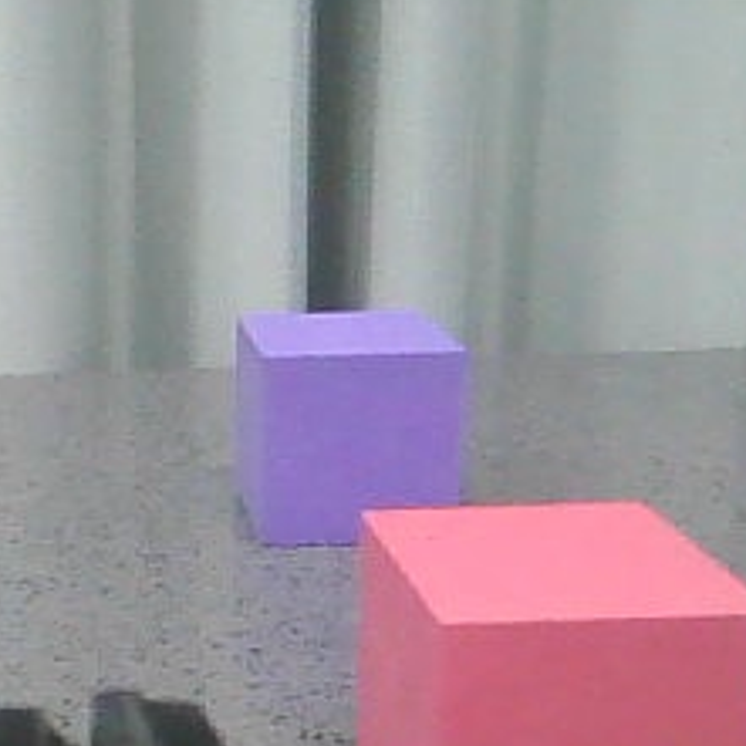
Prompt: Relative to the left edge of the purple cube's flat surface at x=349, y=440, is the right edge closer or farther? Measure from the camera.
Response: farther

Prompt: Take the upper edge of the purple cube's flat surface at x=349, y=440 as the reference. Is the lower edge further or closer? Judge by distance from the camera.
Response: further

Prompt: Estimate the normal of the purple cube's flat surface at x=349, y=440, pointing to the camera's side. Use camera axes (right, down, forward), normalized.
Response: [0.23, 0.25, -0.94]

